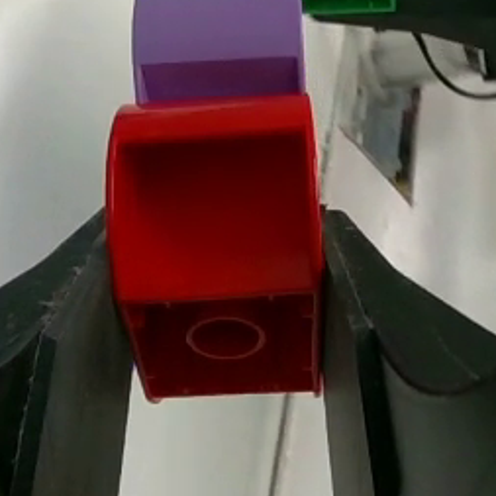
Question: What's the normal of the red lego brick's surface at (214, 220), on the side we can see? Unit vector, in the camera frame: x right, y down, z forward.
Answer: x=-0.01, y=-0.06, z=-1.00

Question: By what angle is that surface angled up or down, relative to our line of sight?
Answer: Up by 6 degrees.

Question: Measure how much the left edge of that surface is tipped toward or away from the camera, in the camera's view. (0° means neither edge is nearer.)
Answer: Away from the camera by 3 degrees.

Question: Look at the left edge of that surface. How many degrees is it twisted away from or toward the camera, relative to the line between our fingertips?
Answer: 0 degrees.

